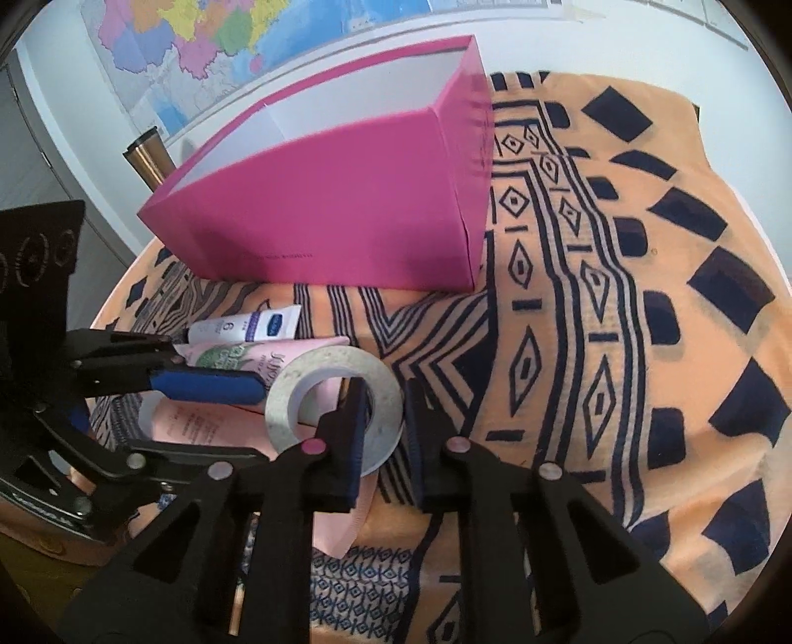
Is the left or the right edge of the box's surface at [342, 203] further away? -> Left.
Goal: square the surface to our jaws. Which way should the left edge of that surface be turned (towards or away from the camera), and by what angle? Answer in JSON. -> {"turn": "towards", "degrees": 18}
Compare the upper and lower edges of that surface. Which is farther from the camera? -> Lower.
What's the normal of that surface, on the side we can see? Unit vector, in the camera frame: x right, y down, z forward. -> [-0.29, 0.84, -0.45]
